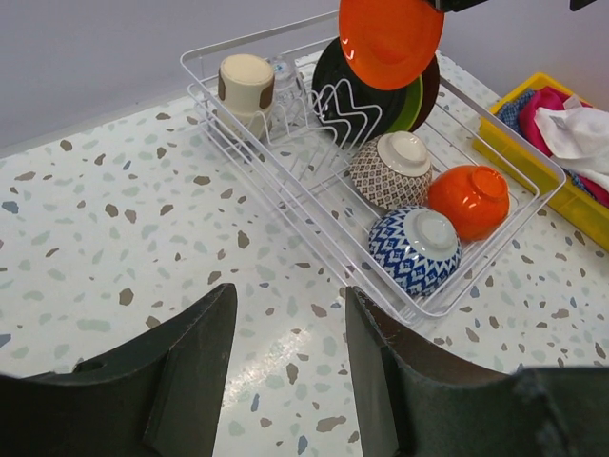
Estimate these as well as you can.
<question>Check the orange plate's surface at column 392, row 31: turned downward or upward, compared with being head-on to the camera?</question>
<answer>Down.</answer>
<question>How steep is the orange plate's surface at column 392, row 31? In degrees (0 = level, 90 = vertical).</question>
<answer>90 degrees.</answer>
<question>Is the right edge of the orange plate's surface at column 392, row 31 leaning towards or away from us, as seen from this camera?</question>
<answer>Towards.</answer>
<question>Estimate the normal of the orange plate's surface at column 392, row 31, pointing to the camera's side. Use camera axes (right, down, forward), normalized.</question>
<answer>(-0.80, 0.41, -0.45)</answer>
